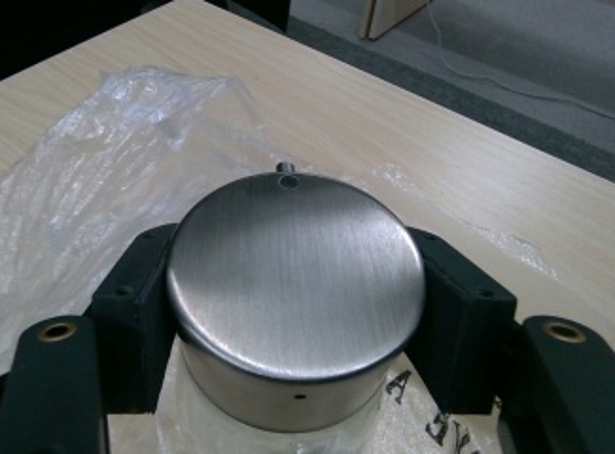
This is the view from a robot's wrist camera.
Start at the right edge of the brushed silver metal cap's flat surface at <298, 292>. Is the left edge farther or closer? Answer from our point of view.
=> closer
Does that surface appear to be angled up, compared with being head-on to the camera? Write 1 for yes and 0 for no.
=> 1
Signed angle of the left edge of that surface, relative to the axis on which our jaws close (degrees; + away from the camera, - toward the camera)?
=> -1
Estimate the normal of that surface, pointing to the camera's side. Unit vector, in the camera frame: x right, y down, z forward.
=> (0.14, -0.62, -0.77)
